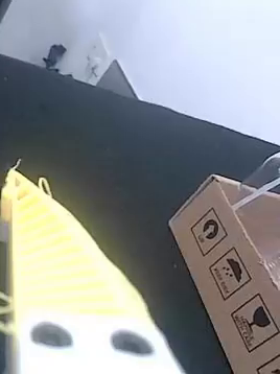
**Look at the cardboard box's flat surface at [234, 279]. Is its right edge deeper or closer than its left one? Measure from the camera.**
Closer

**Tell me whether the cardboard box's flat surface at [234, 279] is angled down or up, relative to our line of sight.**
Up

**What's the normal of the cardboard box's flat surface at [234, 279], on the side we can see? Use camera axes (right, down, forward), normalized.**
(-0.84, -0.24, -0.48)

